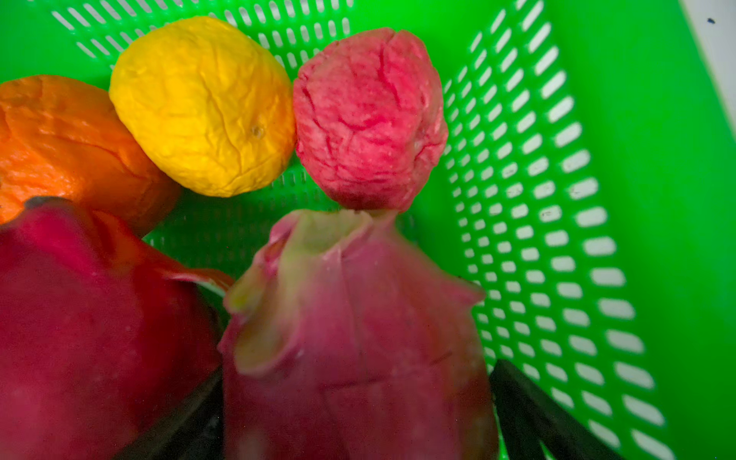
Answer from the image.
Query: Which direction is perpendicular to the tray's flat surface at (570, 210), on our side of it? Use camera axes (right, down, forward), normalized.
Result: (-0.97, 0.13, -0.20)
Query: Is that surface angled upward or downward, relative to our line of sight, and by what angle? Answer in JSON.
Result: {"direction": "down", "degrees": 8}
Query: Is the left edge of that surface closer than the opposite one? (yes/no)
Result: No
